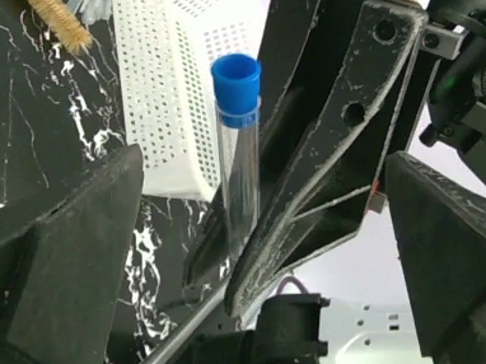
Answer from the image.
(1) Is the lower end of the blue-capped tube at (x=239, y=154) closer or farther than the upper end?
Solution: Farther.
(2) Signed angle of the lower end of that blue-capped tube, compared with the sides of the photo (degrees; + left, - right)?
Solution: -1
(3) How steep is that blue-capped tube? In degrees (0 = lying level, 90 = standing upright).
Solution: 29 deg.
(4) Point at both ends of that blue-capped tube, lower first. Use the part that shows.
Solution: (x=242, y=258) and (x=237, y=54)
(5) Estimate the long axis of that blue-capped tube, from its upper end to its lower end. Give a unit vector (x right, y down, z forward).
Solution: [0.01, 0.64, 0.77]
